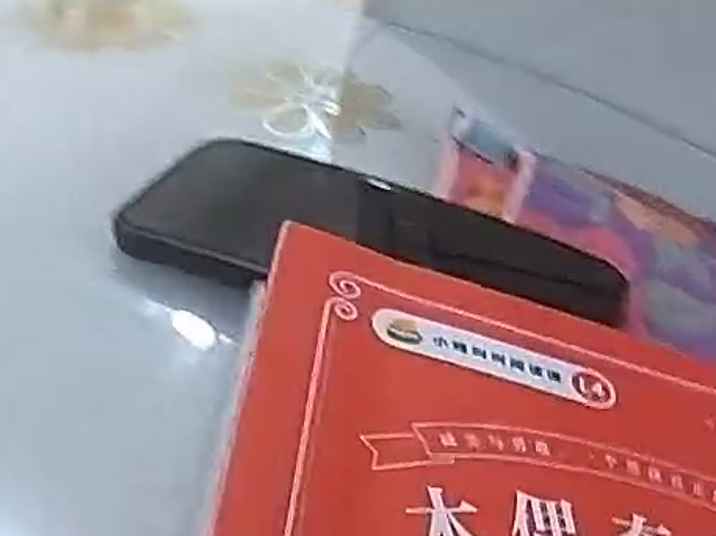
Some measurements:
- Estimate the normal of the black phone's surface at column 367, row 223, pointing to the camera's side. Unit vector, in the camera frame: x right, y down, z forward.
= (0.14, -0.80, -0.58)
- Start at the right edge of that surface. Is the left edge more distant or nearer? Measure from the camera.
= Nearer
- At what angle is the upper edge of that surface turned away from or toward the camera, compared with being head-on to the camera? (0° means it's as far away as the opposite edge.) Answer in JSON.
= {"direction": "away", "degrees": 57}
